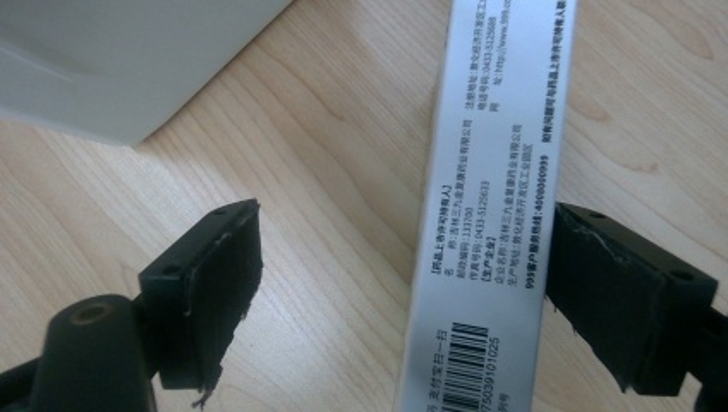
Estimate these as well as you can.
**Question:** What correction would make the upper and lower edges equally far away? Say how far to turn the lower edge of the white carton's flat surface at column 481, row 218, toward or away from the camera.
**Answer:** turn it away from the camera by 3°

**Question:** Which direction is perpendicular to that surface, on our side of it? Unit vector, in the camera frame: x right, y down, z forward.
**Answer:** [-0.14, -0.08, -0.99]

